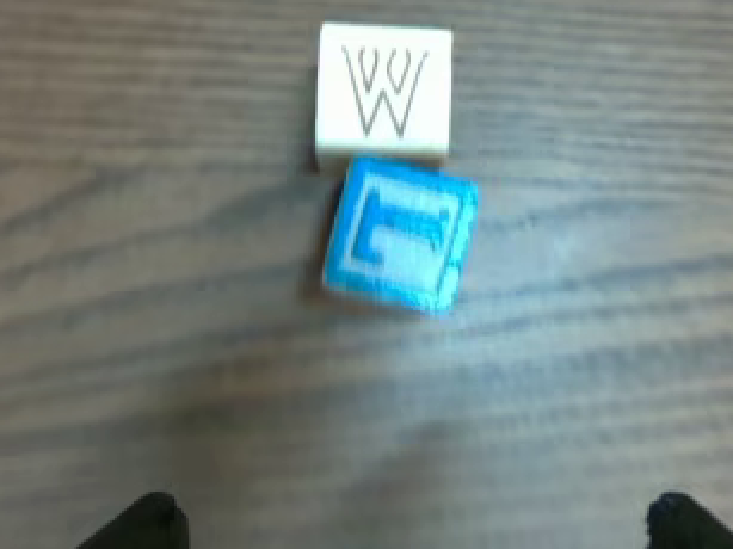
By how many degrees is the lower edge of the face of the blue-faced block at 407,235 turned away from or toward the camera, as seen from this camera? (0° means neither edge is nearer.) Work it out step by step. Normal (right, down, forward): x=-0.03, y=-0.05, z=-1.00
Result: toward the camera by 6°
